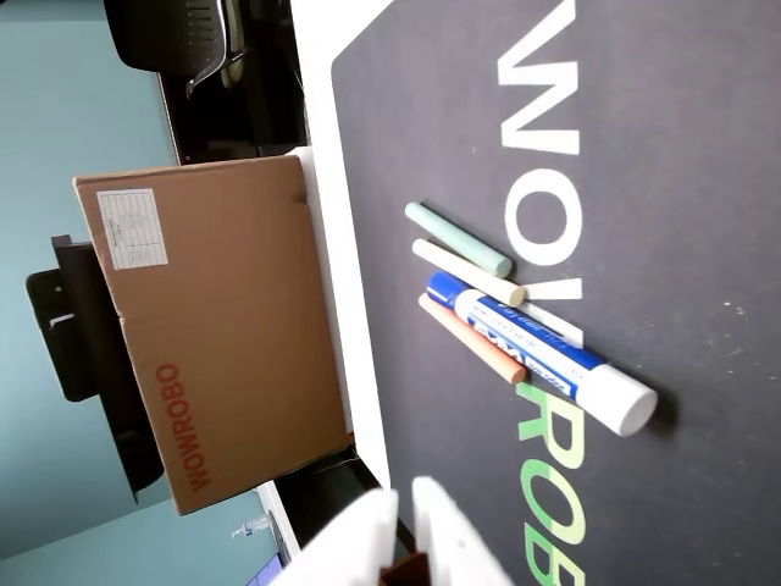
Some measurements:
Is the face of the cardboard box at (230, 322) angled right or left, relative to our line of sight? right
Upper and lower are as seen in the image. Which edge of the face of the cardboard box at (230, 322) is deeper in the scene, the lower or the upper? lower
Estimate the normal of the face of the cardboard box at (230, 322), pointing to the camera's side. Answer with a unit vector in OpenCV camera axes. x=0.51, y=0.20, z=-0.84
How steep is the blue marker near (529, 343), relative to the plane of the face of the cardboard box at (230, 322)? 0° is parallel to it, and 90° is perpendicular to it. 79 degrees
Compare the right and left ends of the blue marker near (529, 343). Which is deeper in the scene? left
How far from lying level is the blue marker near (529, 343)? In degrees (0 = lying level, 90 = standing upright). 1 degree
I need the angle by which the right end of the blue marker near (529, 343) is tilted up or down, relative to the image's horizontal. down by 34 degrees
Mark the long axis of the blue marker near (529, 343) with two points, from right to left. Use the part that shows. (646, 421) and (431, 278)
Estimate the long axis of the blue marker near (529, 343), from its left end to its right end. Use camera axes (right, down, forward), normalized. x=0.46, y=0.38, z=-0.80
